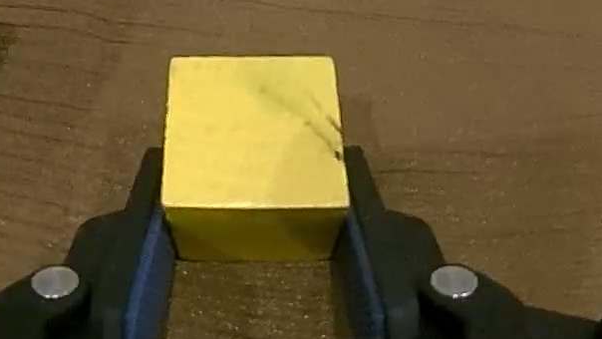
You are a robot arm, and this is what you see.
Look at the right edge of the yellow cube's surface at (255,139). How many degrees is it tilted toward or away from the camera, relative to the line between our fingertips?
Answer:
1° toward
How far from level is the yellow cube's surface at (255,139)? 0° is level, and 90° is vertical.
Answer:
3°
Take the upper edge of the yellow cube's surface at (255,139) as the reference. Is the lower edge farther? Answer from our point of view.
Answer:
no
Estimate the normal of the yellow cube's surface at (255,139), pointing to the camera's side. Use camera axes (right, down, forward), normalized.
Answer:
[0.04, -0.45, -0.89]
